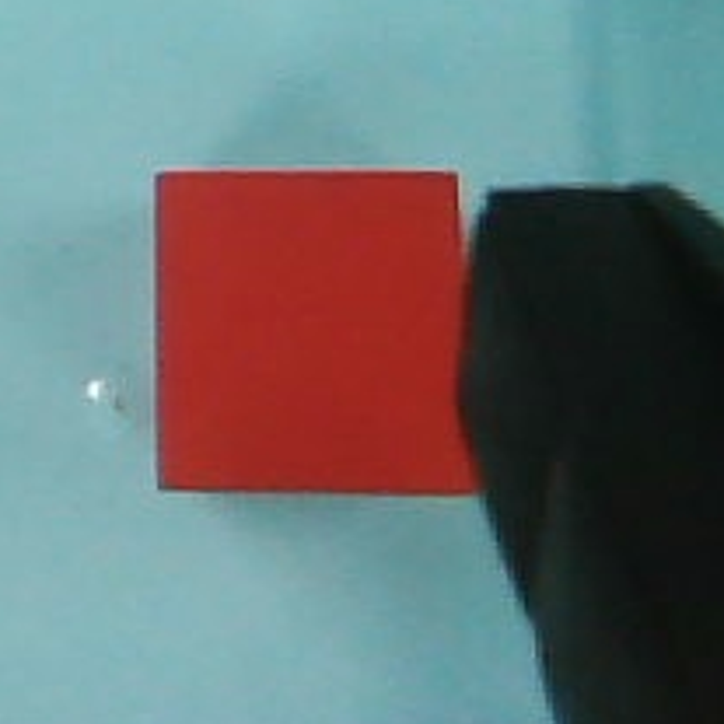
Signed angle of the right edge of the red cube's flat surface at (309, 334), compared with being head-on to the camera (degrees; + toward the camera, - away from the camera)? -3
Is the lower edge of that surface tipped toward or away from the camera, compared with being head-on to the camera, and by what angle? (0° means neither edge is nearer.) 5 degrees toward
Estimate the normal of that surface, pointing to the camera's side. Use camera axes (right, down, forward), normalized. (0.09, -0.07, -0.99)
